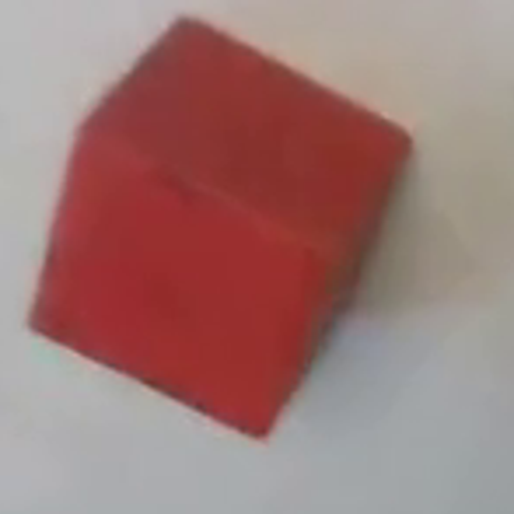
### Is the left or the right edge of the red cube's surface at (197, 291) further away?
the left edge

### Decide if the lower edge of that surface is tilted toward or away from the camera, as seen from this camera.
away from the camera

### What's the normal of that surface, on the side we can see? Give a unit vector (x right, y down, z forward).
x=-0.34, y=0.47, z=-0.82

